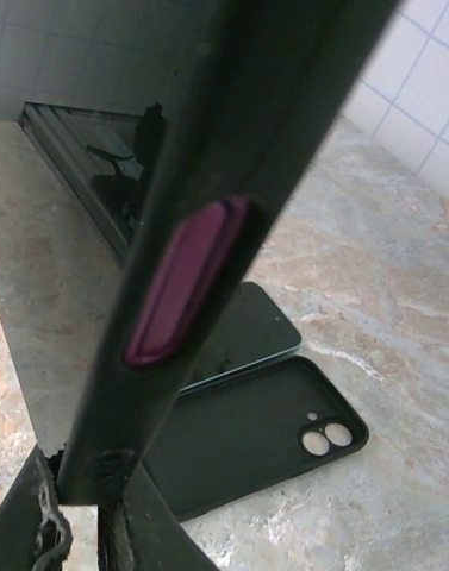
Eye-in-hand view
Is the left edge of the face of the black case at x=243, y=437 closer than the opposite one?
Yep.
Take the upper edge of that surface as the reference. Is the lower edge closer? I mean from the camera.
Yep.
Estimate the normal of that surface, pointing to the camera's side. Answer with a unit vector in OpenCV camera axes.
(0.22, -0.65, -0.73)
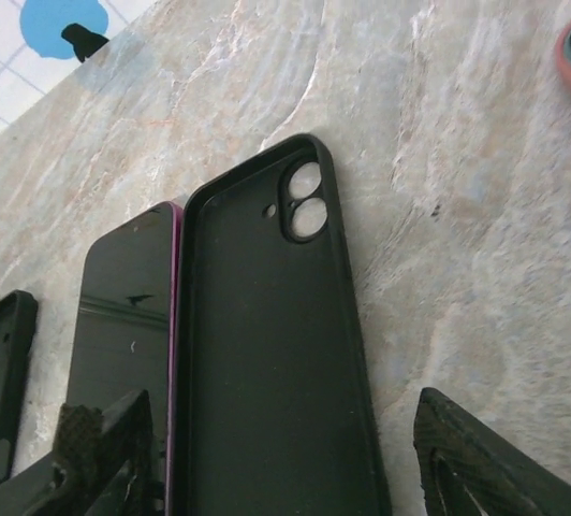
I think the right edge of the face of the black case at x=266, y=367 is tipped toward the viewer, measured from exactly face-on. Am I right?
Yep.
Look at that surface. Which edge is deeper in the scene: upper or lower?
Upper.
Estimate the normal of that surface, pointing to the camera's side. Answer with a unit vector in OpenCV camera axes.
(-0.53, -0.37, -0.76)
